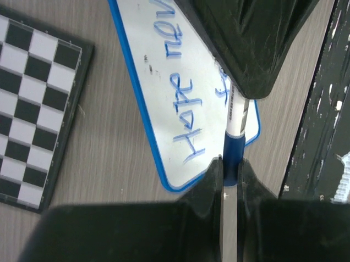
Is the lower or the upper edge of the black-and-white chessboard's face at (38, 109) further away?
Lower
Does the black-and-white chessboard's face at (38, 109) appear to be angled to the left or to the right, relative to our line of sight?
Left
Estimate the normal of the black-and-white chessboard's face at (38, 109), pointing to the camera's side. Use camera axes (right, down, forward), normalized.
[-0.18, 0.21, -0.96]
